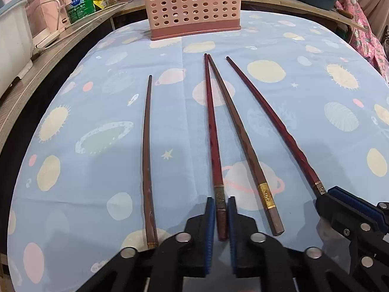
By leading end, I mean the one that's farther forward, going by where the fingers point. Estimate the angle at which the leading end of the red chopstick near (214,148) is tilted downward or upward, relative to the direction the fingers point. Up by 44 degrees
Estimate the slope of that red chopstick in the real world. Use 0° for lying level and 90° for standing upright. 0 degrees
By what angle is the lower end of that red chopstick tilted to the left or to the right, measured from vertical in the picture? Right by 6 degrees
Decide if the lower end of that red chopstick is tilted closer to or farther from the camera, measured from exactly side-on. Closer
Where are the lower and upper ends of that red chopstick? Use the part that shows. (224,241) and (205,54)
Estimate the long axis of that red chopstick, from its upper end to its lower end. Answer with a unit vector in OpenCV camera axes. x=0.02, y=0.83, z=-0.56
